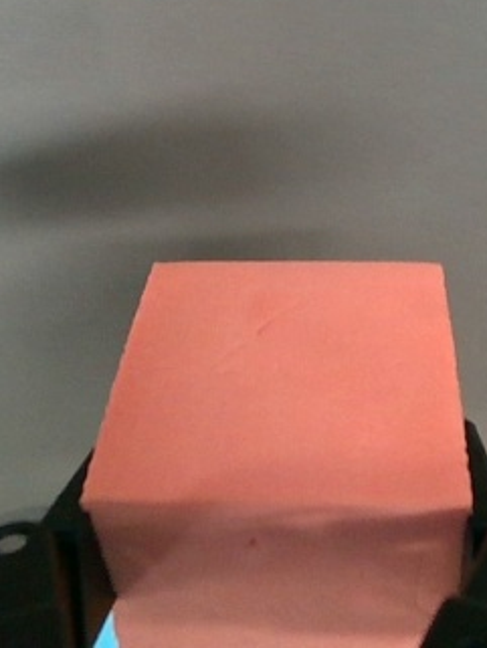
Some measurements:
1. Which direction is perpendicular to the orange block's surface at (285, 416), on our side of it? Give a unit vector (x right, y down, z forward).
x=-0.09, y=-0.72, z=-0.69
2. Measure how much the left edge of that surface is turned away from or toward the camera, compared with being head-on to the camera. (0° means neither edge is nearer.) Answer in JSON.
{"direction": "away", "degrees": 4}
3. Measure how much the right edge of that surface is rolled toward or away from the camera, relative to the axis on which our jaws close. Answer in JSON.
{"direction": "none", "degrees": 0}
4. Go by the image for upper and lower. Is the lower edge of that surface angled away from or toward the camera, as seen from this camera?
Toward
